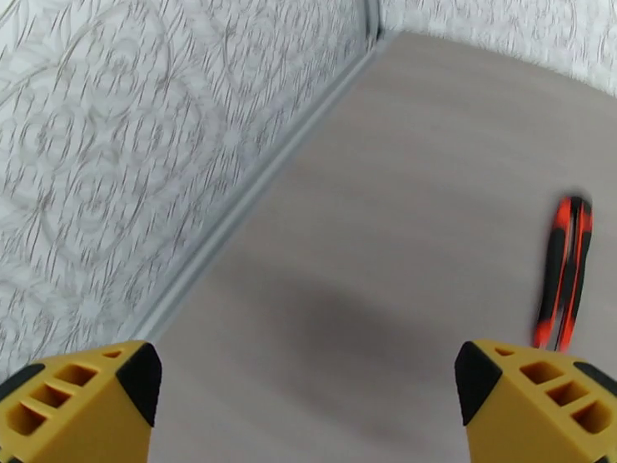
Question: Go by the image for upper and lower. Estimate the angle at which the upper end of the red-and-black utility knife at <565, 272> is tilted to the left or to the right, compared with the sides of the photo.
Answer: right by 8°

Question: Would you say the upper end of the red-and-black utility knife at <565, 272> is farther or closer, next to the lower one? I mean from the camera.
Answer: farther

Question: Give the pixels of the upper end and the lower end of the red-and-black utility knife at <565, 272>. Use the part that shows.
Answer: <572, 194> and <549, 349>

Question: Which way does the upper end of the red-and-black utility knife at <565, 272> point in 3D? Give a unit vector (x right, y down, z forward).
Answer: x=0.46, y=-0.81, z=0.36

